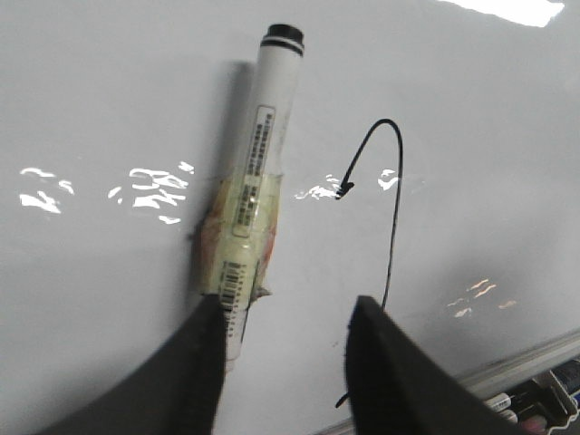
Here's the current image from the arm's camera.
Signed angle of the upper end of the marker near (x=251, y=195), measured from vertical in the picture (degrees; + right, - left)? 10
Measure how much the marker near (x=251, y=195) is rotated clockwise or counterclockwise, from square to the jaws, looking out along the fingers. 9° clockwise.
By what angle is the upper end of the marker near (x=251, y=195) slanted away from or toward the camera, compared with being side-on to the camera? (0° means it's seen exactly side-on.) 4° away.
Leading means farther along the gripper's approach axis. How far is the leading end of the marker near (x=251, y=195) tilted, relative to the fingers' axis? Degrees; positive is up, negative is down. 66
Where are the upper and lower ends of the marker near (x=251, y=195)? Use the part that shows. (x=281, y=23) and (x=220, y=369)
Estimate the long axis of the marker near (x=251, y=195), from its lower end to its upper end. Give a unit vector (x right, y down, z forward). [0.17, -0.99, 0.03]
